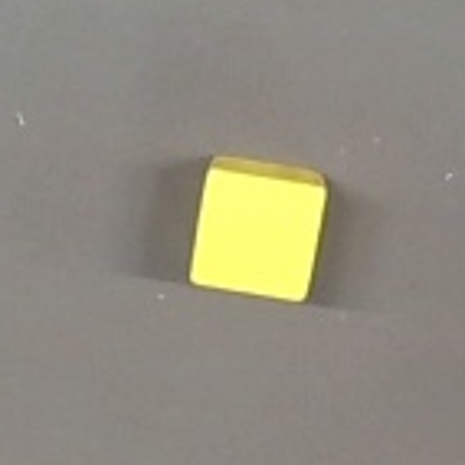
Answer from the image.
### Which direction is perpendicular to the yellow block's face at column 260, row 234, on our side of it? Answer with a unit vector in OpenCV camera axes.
[-0.04, 0.15, -0.99]

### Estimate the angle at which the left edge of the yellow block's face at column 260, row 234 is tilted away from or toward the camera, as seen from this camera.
1 degree away.

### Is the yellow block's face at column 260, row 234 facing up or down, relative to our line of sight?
Down.

